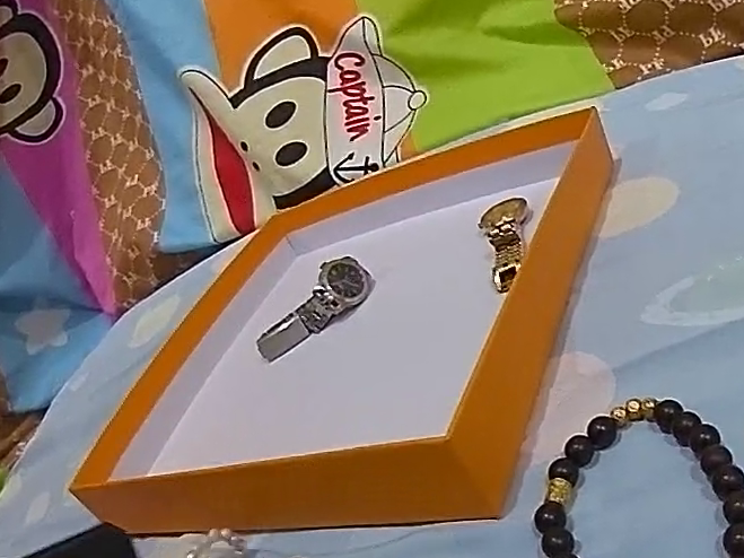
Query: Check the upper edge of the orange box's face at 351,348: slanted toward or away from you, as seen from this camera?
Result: Away
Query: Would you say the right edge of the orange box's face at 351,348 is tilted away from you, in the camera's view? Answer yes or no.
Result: No
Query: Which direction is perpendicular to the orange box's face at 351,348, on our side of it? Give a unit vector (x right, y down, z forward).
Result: (-0.51, -0.77, -0.39)
